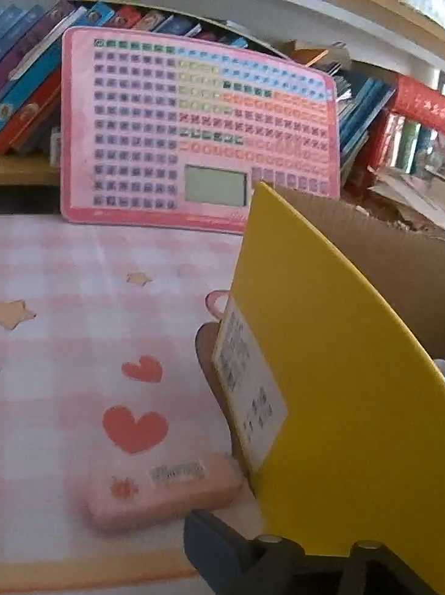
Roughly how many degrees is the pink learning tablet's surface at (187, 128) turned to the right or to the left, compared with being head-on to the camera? to the right by 19 degrees
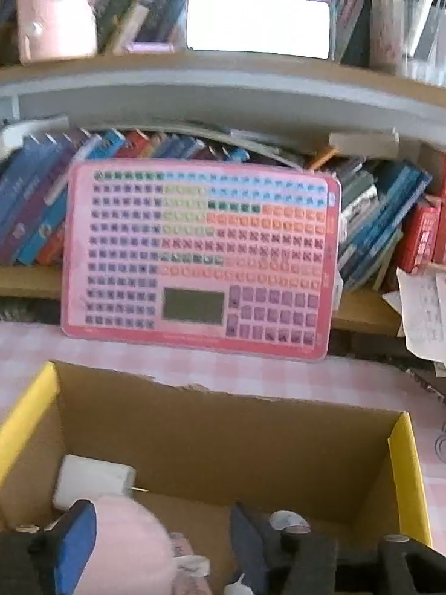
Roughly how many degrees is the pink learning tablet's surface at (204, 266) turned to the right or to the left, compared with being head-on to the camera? to the left by 5 degrees
